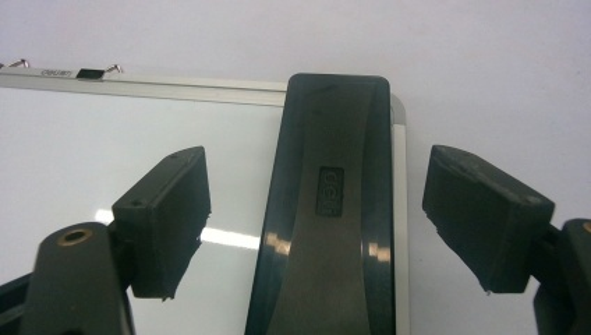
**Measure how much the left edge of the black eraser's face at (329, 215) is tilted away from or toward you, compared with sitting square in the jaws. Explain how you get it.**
Normal (right, down, forward): (-0.07, -0.47, -0.88)
Line between the fingertips: (1.00, 0.01, 0.01)
Result: 4° away.

